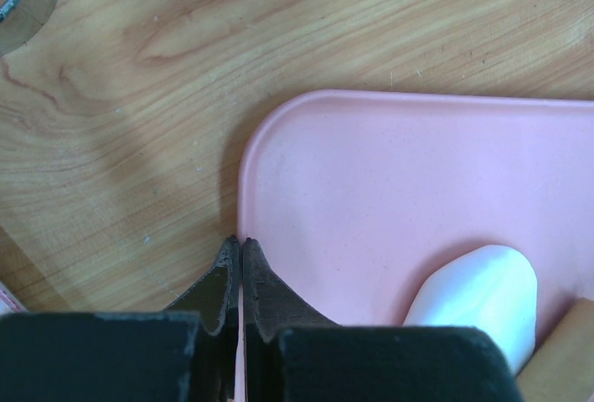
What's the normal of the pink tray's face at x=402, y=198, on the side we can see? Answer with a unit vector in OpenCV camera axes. [0.38, 0.25, -0.89]
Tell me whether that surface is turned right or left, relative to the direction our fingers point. right
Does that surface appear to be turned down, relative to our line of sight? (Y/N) Y
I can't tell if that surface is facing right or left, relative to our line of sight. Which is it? right
